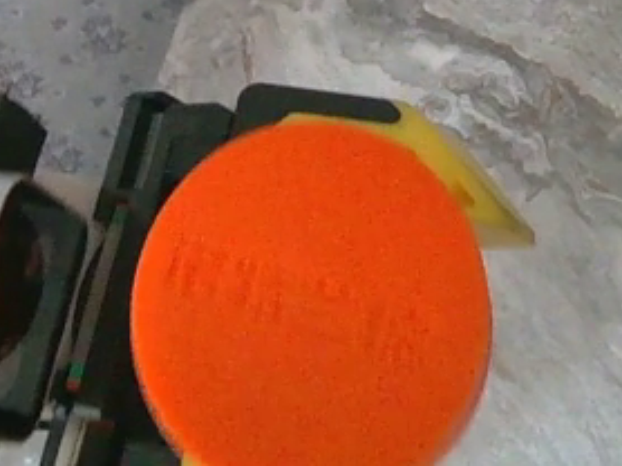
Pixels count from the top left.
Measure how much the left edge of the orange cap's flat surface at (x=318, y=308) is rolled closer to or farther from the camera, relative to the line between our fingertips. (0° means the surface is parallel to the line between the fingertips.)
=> 1 degree farther
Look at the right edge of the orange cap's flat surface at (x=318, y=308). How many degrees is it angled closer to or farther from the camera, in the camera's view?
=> 1 degree closer
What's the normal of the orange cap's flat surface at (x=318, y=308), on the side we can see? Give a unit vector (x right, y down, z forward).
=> (-0.03, -0.20, -0.98)
